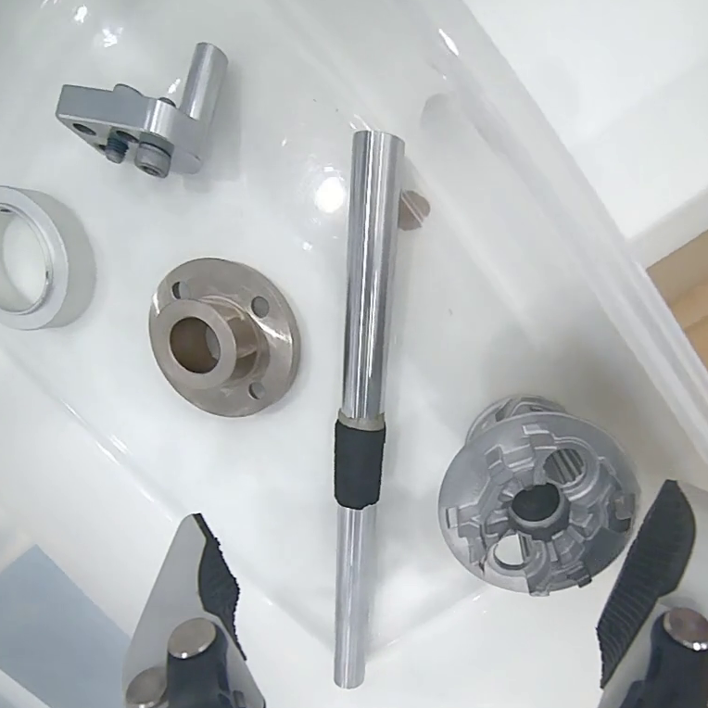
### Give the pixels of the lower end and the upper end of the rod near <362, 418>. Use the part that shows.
<349, 688> and <377, 131>

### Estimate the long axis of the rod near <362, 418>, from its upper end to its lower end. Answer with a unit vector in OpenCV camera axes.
[-0.06, 0.99, 0.12]

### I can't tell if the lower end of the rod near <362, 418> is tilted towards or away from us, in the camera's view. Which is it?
Away

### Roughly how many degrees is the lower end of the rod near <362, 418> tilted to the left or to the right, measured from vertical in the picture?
Left by 3 deg

